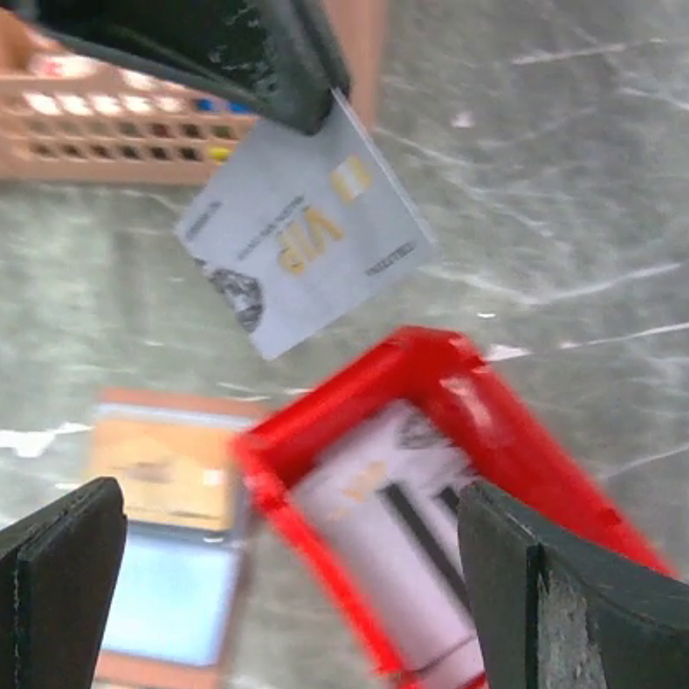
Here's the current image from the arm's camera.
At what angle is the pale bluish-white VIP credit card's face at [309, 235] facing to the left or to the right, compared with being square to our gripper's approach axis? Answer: Left by 38 deg.
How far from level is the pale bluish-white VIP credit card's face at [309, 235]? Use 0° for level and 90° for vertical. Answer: 66 deg.
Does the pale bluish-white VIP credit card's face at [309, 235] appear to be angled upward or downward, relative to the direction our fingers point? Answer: Up.
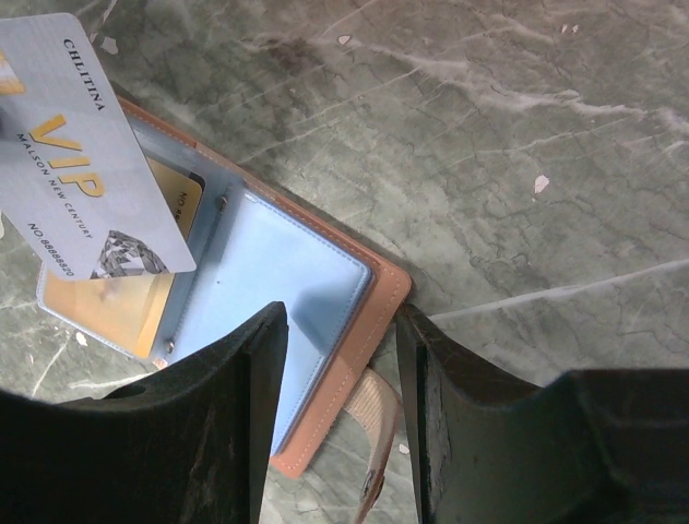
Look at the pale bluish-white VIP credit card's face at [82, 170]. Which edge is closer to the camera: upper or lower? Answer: Upper.
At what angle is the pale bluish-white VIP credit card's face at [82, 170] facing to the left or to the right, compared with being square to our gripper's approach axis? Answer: Right by 1 deg.
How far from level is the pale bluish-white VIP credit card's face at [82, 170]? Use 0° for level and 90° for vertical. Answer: 35 deg.
